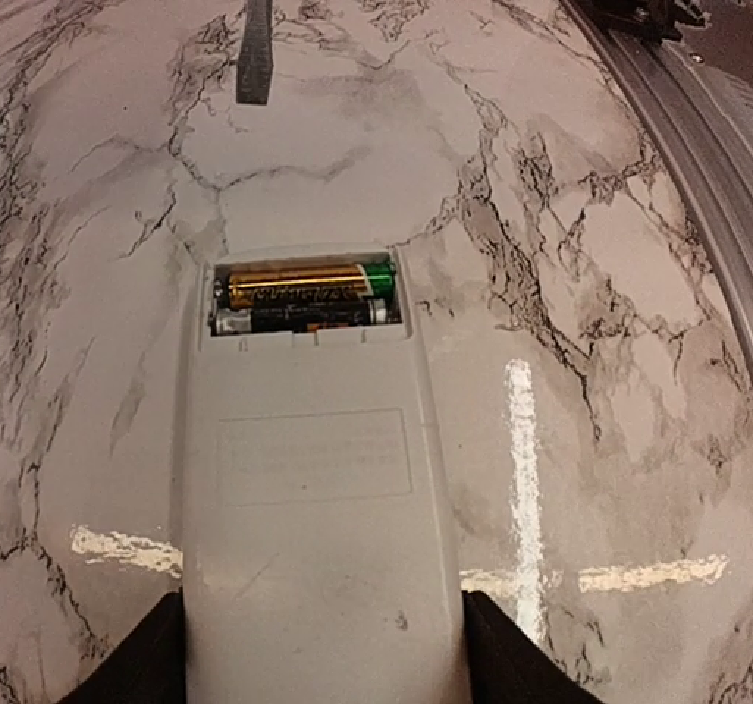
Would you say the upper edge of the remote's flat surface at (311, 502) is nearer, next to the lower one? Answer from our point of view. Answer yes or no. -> no
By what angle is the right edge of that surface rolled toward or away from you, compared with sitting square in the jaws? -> 1° toward
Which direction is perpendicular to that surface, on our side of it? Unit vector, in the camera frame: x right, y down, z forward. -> [0.06, -0.51, -0.86]
